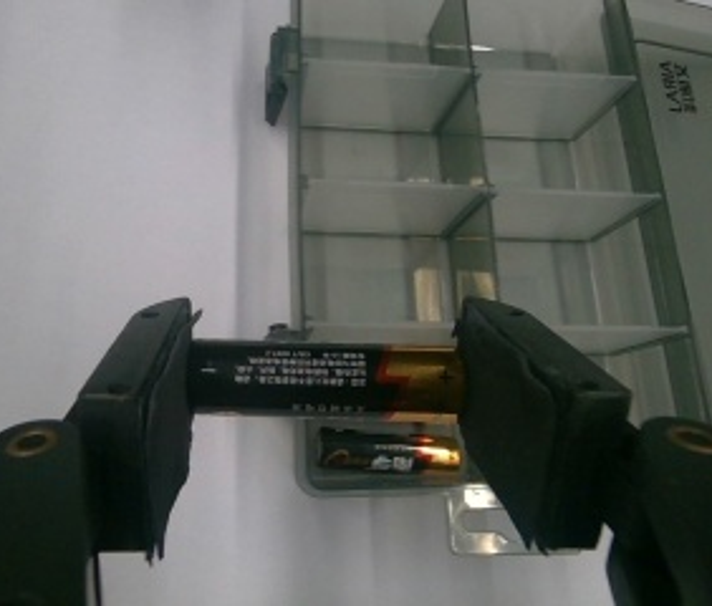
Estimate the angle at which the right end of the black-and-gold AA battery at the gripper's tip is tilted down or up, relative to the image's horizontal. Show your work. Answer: Ends: right (463, 387); left (188, 376)
Result: Down by 2 degrees
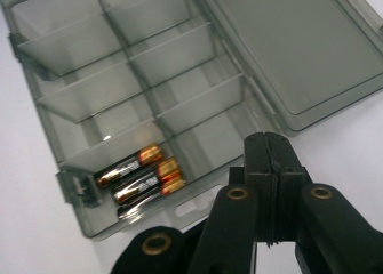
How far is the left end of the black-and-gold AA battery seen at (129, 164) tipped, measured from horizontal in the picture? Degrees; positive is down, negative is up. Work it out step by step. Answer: Ends: left (96, 182); right (160, 148)
Result: 28
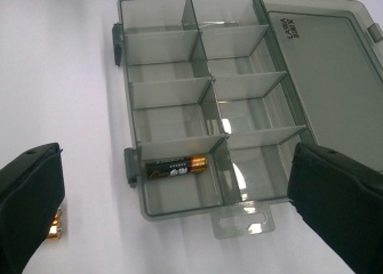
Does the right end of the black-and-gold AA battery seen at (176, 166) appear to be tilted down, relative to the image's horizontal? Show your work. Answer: Ends: right (207, 162); left (146, 171)
Result: No
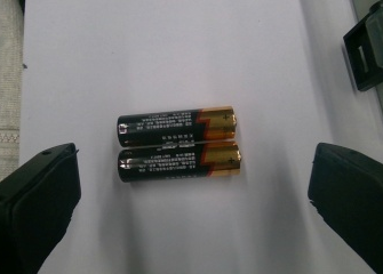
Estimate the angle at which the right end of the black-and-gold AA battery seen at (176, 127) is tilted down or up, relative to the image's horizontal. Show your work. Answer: Ends: right (236, 123); left (117, 132)
Result: Up by 4 degrees
